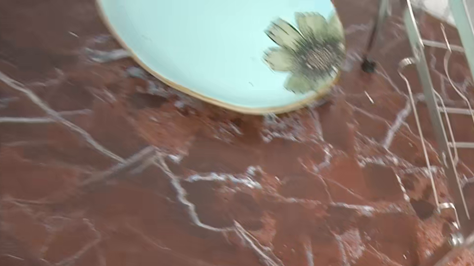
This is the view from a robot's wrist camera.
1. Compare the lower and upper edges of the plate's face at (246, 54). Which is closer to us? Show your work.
Normal (right, down, forward): (0.00, -0.63, -0.78)
Result: Lower.
